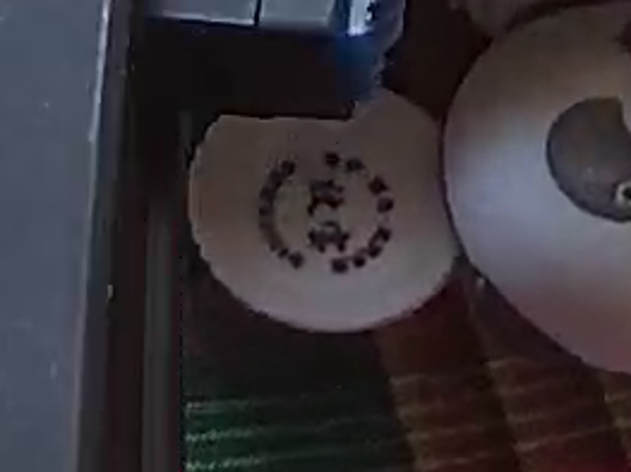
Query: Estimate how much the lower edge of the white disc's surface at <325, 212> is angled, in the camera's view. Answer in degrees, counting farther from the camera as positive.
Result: -3
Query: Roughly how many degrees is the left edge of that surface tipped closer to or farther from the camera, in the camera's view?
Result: farther by 5 degrees
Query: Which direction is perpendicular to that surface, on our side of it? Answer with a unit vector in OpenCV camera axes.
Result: x=-0.09, y=-0.03, z=-1.00
